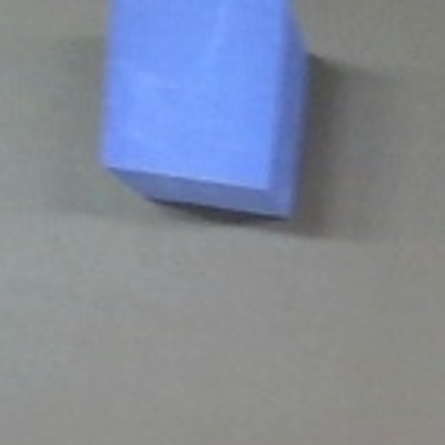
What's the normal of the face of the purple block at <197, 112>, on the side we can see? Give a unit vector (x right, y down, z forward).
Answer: [-0.14, -0.07, -0.99]
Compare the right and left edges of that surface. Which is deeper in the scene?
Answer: Left
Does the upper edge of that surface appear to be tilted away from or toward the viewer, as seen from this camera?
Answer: Away
